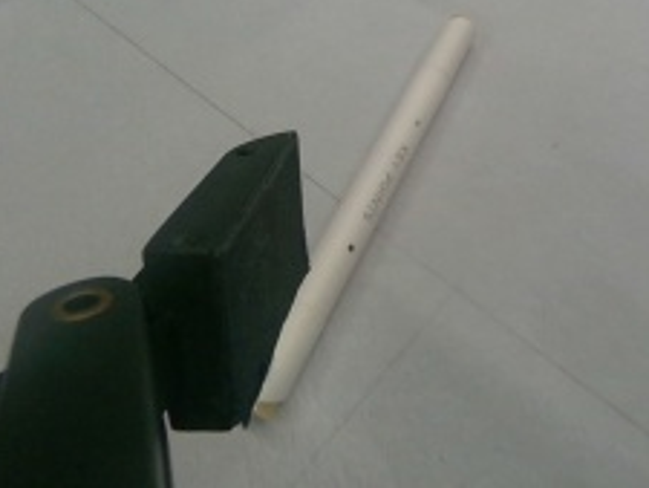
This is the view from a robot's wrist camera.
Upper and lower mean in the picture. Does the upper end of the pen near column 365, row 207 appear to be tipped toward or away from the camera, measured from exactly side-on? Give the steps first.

Ends: upper column 466, row 17; lower column 254, row 417
Axis, lower to upper (right, down, forward): [0.45, -0.84, 0.31]
Result: Away

